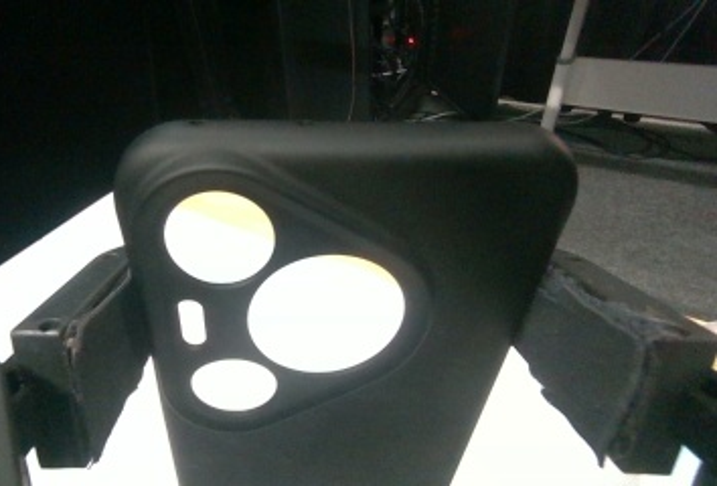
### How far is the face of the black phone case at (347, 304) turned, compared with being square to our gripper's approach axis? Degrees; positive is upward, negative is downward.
-7

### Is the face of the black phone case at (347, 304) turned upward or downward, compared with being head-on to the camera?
Down

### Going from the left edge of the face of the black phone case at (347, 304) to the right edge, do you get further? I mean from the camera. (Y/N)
Y

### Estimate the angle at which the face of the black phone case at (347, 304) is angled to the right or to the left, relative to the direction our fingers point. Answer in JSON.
{"direction": "right", "degrees": 2}

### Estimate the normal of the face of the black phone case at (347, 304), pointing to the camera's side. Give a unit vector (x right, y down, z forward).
[0.18, 0.43, -0.89]

